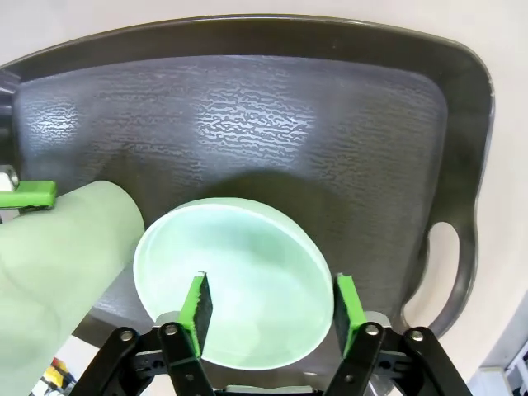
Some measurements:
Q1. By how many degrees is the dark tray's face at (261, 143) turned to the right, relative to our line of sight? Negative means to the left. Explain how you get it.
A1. Normal (right, down, forward): (-0.18, 0.36, -0.91)
Result: -11

